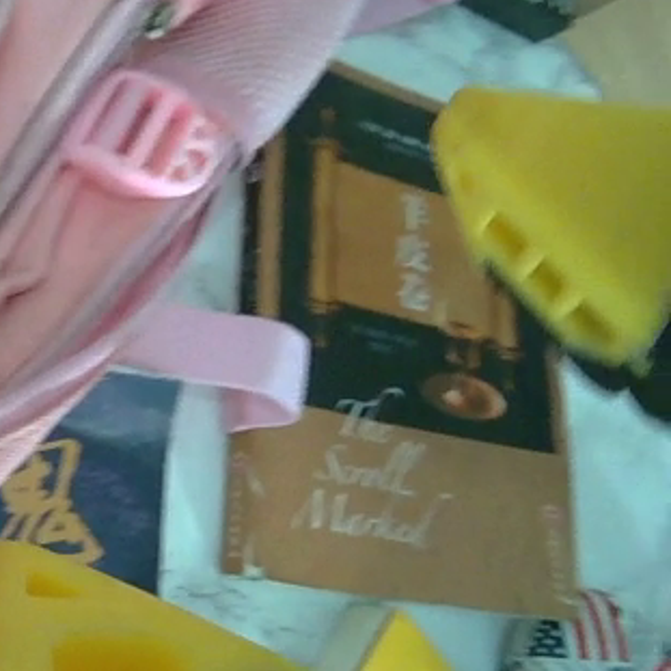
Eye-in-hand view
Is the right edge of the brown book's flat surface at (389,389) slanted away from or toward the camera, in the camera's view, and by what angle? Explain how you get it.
Normal (right, down, forward): [0.66, -0.20, -0.73]
Result: 45 deg away.
